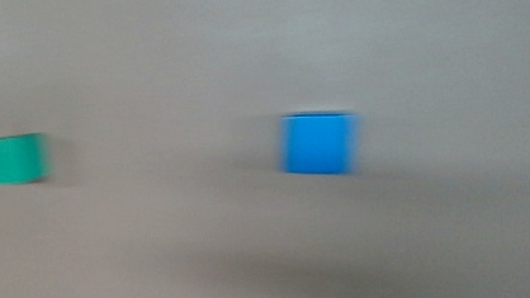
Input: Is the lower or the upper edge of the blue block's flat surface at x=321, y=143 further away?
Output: Lower
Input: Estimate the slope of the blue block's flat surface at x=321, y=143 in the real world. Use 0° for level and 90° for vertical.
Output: 3°
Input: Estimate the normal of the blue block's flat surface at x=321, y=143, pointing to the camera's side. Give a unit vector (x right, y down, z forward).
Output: (-0.15, 0.17, -0.97)
